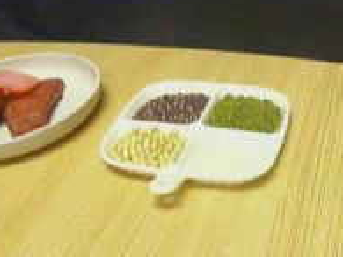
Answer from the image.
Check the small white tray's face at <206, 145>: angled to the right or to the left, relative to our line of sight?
Left
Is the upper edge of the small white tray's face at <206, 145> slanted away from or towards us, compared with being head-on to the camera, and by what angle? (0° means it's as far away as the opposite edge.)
54° away
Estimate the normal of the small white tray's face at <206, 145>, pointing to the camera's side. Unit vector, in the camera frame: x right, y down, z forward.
x=-0.13, y=-0.83, z=-0.54
